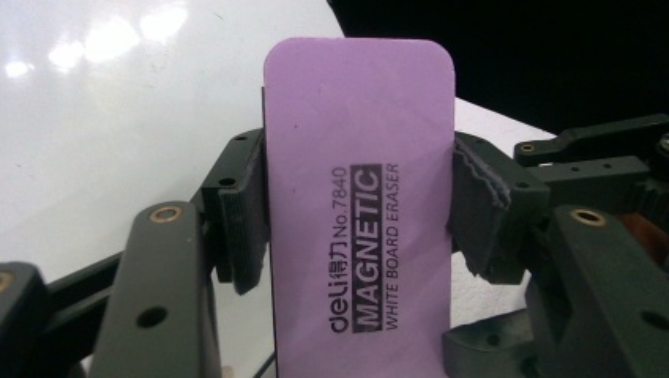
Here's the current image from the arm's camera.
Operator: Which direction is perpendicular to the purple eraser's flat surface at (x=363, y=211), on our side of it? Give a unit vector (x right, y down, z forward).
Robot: [0.12, 0.05, -0.99]
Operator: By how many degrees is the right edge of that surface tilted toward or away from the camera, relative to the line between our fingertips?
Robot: Away by 7°.
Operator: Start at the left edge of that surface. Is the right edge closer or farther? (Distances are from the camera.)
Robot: Farther.
